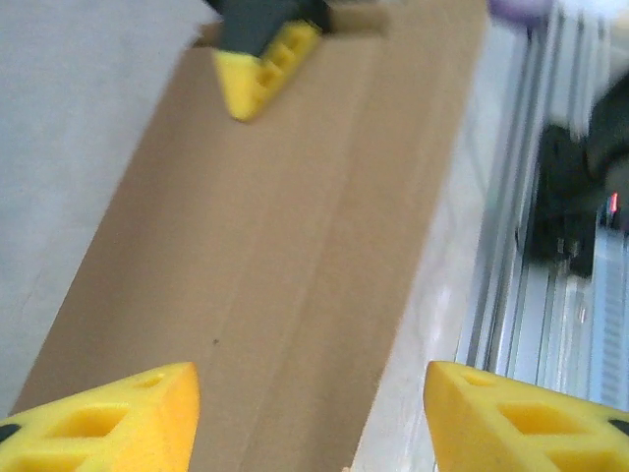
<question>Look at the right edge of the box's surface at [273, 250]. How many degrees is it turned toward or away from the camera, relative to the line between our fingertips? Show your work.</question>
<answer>Normal (right, down, forward): (-0.44, -0.30, -0.85)
Line between the fingertips: (1.00, -0.01, 0.01)
Result: 27° toward the camera.</answer>
